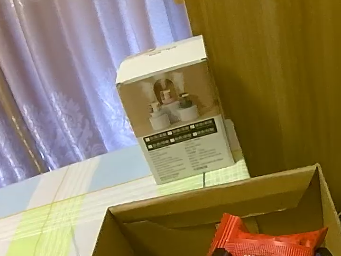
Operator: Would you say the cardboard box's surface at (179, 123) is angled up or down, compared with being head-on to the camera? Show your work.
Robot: Normal (right, down, forward): [-0.01, 0.47, -0.88]
Result: Down
